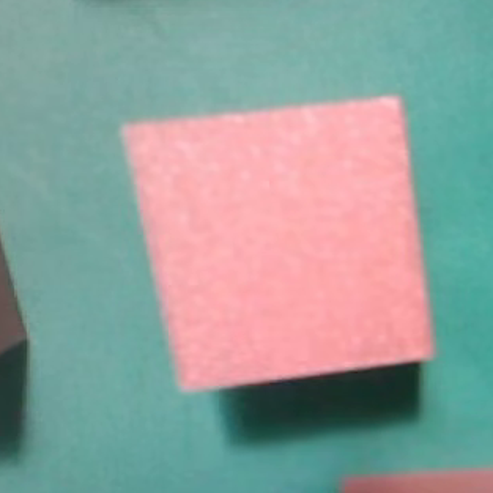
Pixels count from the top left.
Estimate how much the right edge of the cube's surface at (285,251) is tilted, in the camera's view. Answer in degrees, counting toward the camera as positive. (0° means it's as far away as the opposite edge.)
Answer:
8
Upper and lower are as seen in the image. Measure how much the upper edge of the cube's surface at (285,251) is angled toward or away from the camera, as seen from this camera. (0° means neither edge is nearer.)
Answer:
7 degrees toward
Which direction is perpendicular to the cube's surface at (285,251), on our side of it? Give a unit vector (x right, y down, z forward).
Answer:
[-0.18, 0.12, -0.98]
